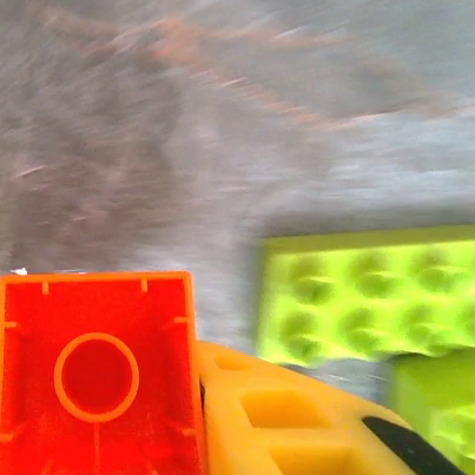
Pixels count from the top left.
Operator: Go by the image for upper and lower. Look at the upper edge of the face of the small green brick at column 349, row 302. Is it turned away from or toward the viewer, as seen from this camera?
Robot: Toward.
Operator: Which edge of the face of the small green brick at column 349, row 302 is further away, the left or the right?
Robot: Right.
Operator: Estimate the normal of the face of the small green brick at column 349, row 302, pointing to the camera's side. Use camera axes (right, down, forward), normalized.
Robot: (0.36, 0.38, -0.85)
